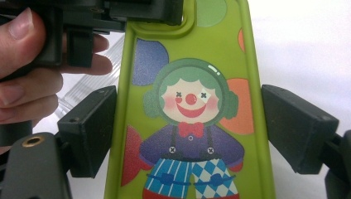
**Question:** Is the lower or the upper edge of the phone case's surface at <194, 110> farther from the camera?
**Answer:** Upper

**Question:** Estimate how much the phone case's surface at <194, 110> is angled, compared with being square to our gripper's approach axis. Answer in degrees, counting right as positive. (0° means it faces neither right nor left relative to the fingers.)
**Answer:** -3

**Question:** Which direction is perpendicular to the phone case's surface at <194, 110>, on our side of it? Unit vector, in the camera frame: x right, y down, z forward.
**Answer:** (-0.04, -0.33, -0.94)

